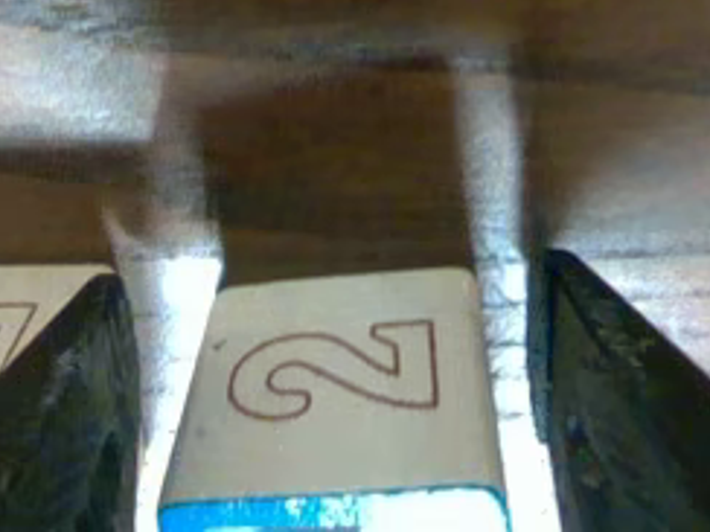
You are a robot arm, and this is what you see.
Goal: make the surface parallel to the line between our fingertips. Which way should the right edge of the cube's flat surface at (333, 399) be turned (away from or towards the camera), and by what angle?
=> Turn it 6° away from the camera
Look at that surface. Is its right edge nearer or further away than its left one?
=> Nearer
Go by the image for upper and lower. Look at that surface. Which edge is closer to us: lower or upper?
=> Lower
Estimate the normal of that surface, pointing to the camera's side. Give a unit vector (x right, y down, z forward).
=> x=-0.09, y=-0.82, z=-0.57
